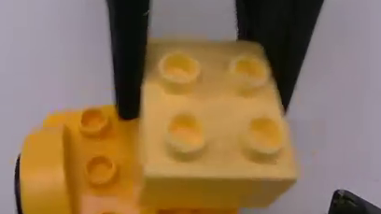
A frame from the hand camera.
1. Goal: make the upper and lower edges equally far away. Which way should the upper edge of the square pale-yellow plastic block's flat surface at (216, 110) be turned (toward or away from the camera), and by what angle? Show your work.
Normal (right, down, forward): [0.12, -0.50, -0.86]
Result: Turn it 30 degrees toward the camera.
